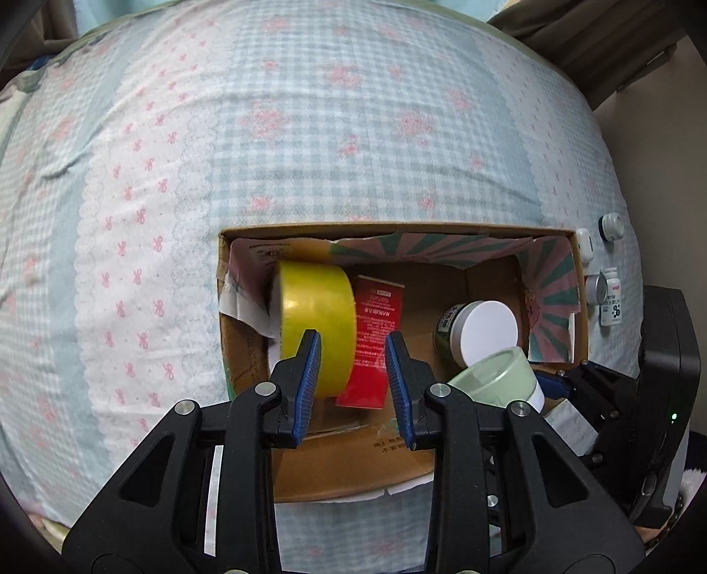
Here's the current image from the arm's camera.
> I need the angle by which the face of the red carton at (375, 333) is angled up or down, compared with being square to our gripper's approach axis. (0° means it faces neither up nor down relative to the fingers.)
27 degrees up
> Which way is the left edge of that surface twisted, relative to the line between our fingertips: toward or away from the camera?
toward the camera
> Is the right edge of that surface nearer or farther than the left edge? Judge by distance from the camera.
farther
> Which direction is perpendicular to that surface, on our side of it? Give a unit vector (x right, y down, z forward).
[0.31, -0.14, -0.94]
